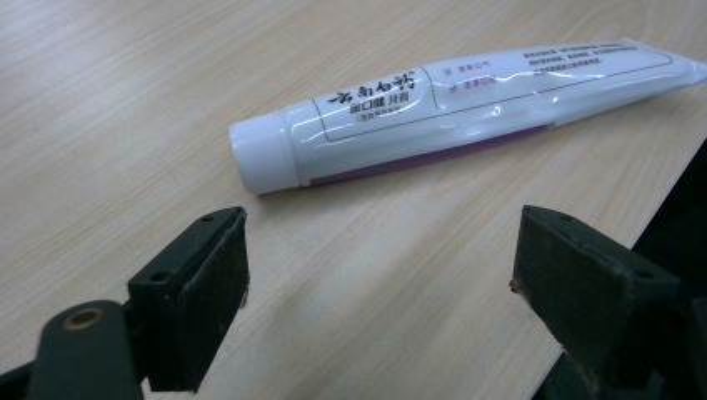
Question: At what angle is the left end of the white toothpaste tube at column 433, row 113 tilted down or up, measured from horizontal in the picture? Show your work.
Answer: Ends: left column 236, row 161; right column 705, row 47
Result: 14° down

